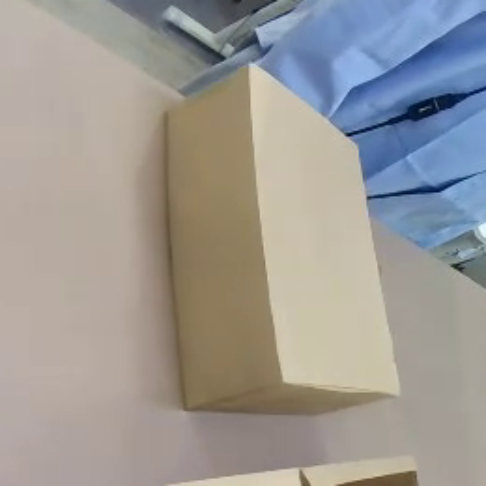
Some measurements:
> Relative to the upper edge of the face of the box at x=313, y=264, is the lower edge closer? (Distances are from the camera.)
Yes
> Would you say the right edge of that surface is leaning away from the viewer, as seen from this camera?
Yes
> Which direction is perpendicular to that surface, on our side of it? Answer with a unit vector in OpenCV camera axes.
x=0.78, y=-0.30, z=-0.55
